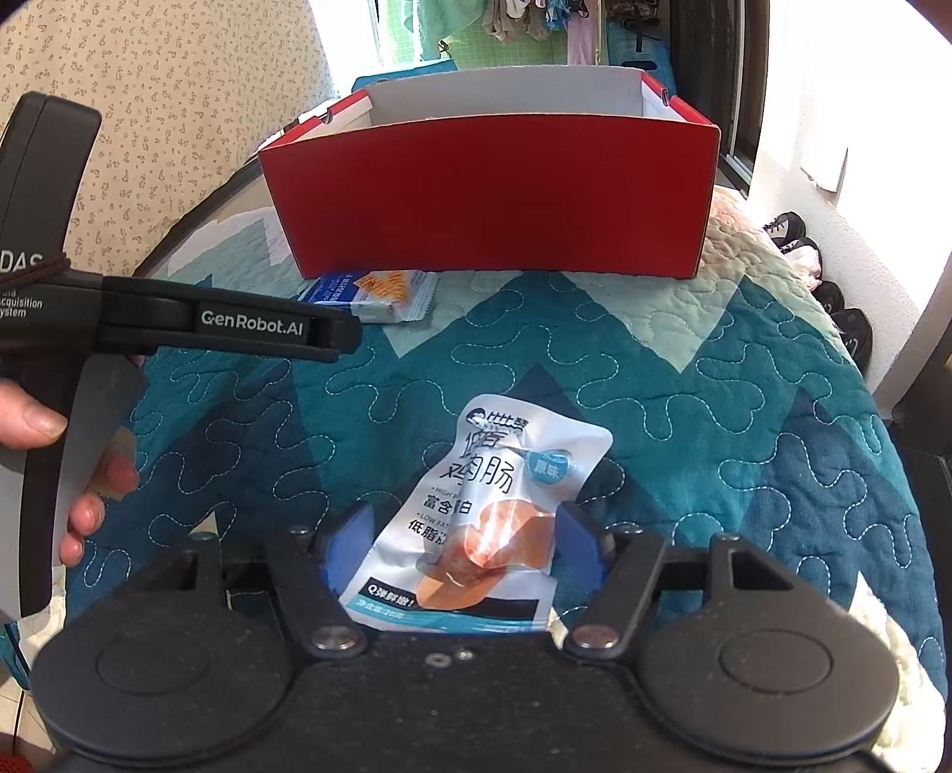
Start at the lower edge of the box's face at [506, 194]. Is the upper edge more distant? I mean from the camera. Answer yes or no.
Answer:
No
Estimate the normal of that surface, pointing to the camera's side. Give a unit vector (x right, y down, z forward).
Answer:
x=-0.13, y=0.78, z=-0.61
